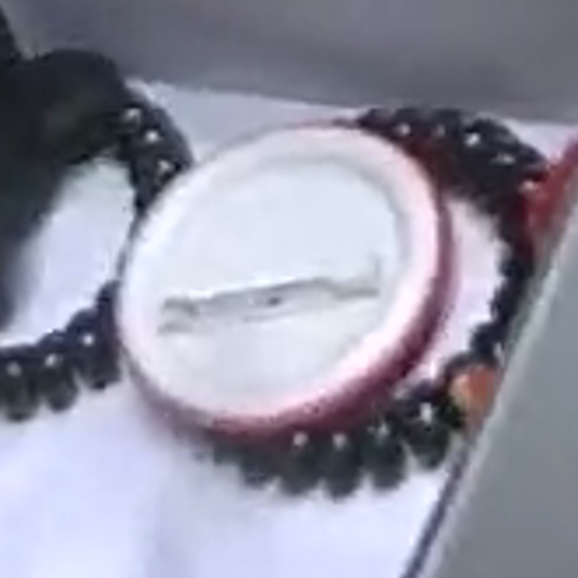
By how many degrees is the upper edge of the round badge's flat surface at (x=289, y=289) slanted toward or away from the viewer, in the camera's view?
31° away from the viewer

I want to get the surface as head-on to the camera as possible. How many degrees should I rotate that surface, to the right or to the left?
turn it 28° to the right

